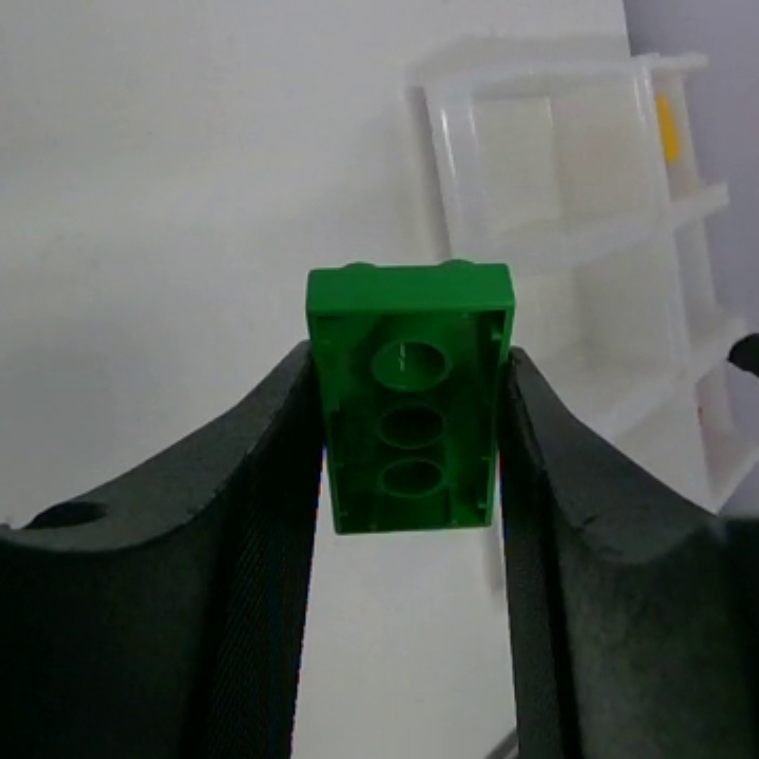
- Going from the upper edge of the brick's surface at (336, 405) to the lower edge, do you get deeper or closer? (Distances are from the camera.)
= deeper
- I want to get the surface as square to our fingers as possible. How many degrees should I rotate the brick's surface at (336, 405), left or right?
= turn it 6 degrees left
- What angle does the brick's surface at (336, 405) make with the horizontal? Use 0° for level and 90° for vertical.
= 56 degrees
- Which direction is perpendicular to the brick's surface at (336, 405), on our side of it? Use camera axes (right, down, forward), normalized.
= [0.02, 0.71, -0.71]
